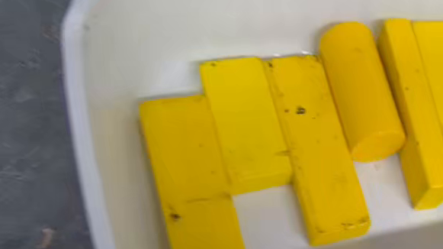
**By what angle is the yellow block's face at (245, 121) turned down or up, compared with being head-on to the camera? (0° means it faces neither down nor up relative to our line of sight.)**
30° up

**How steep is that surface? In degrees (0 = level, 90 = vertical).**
1°

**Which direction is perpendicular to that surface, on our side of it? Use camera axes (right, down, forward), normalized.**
x=-0.05, y=-0.50, z=-0.87

